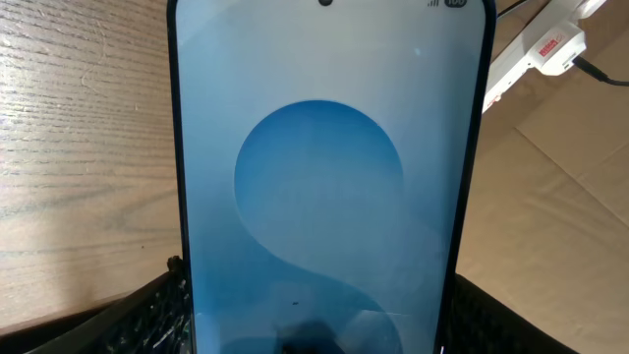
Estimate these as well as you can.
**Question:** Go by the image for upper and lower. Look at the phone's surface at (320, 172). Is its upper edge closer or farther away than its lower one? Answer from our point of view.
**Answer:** Closer.

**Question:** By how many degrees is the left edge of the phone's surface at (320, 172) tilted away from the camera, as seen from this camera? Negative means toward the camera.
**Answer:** 4

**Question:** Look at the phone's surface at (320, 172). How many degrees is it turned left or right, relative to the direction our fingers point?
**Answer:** 4 deg left.

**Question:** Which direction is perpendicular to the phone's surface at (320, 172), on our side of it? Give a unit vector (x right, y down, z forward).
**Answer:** x=-0.08, y=0.31, z=-0.95

